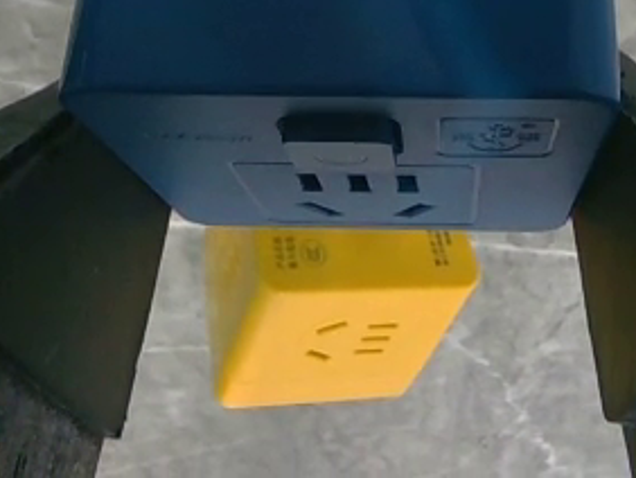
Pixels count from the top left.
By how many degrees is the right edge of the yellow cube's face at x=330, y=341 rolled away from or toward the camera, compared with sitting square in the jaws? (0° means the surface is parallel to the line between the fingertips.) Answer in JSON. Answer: {"direction": "away", "degrees": 13}
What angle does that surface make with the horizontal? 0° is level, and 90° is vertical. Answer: 0°
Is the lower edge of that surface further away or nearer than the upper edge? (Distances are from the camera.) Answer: further away
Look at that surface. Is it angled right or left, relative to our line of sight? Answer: right
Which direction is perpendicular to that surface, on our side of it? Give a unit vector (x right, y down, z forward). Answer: x=0.16, y=0.83, z=-0.53
